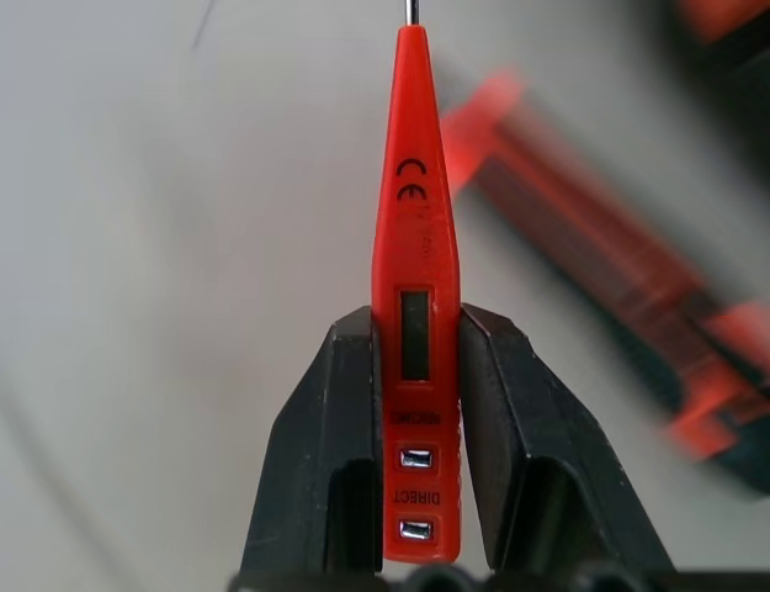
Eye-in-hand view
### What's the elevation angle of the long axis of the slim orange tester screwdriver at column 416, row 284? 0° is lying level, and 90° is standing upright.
10 deg

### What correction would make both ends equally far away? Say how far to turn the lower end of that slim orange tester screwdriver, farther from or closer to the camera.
turn it 2 deg closer to the camera

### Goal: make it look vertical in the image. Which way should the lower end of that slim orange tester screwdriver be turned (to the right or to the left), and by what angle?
turn it 2 deg to the left

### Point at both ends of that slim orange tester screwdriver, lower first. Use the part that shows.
column 424, row 562 and column 408, row 0

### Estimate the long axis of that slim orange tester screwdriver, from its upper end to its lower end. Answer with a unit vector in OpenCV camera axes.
(0.03, 1.00, 0.05)

